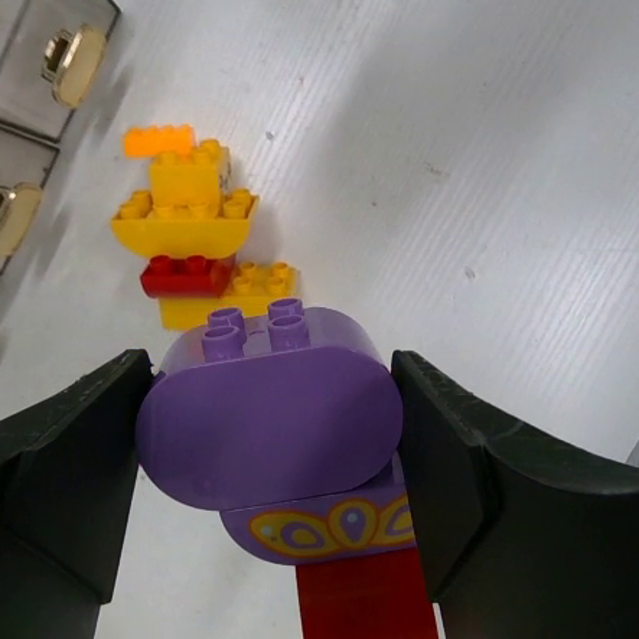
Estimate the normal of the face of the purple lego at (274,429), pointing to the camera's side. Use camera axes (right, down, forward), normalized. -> (0.06, 0.27, -0.96)
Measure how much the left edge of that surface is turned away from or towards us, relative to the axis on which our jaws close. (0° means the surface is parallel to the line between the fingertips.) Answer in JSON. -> {"direction": "towards", "degrees": 1}
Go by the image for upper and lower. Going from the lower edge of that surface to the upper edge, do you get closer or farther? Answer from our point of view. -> closer
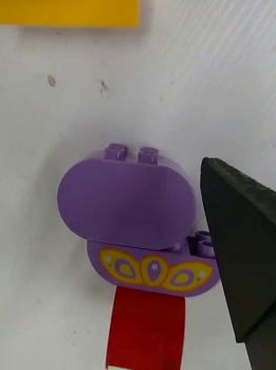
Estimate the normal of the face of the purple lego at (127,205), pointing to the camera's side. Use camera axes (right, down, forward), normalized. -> (-0.14, 0.26, -0.96)
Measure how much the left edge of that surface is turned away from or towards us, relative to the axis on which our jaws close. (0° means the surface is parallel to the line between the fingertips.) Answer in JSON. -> {"direction": "away", "degrees": 12}
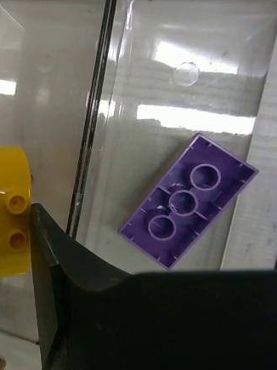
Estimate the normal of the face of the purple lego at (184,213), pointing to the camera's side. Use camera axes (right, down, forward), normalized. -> (0.06, 0.10, -0.99)
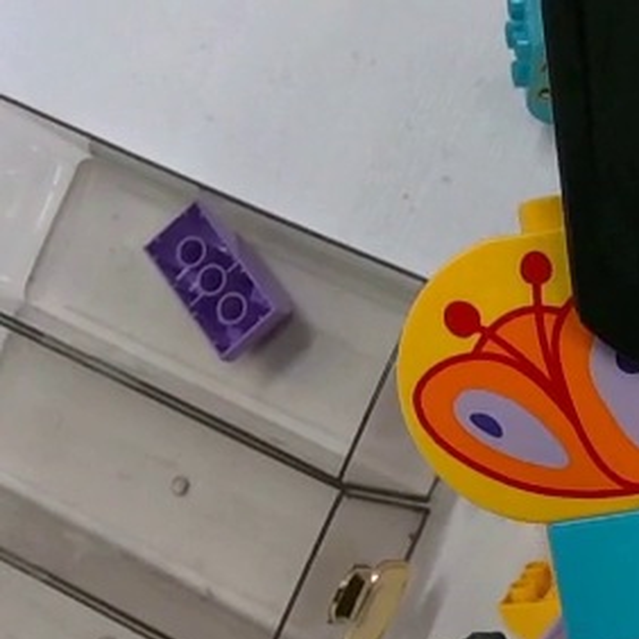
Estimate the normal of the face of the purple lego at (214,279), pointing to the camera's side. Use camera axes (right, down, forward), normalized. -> (-0.49, -0.30, -0.82)
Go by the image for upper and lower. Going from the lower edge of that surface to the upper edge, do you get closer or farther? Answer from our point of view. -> farther
